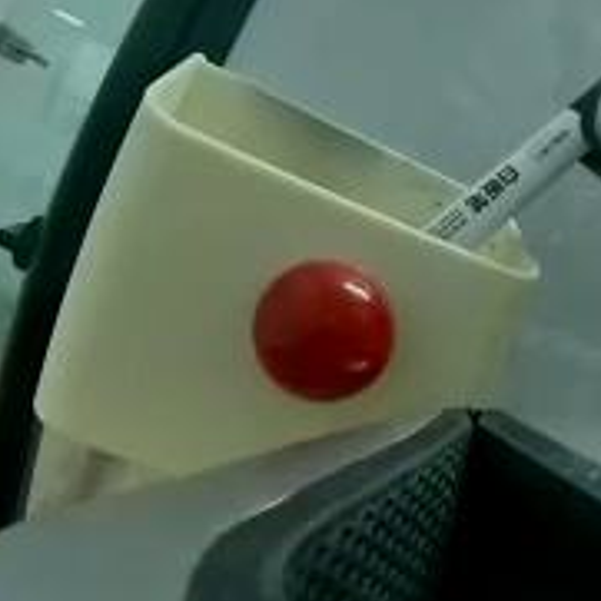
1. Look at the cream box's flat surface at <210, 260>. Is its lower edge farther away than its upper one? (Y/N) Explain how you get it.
Normal (right, down, forward): x=0.07, y=0.31, z=-0.95
Result: Y
